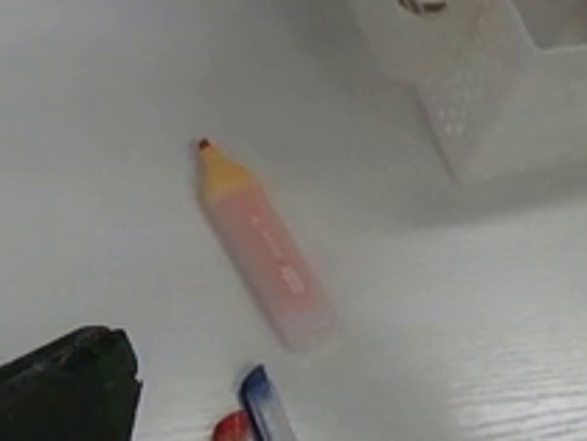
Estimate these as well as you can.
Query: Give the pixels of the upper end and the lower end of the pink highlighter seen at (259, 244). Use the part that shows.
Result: (199, 142) and (318, 344)
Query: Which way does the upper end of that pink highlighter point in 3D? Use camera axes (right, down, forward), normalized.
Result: (-0.48, -0.80, 0.36)
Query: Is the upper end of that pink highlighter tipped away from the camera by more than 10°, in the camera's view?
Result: yes
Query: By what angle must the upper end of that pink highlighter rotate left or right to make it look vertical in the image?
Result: turn it 30° right
